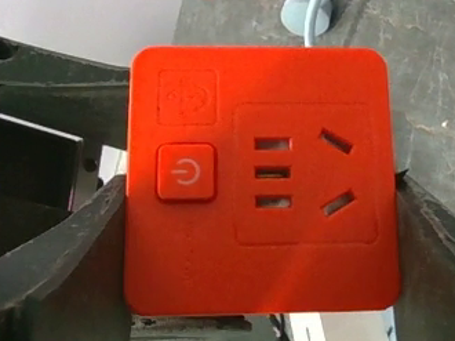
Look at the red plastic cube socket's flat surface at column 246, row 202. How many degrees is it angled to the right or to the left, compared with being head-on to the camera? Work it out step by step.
Normal (right, down, forward): x=0.00, y=-0.19, z=-0.98
Result: To the right by 2°

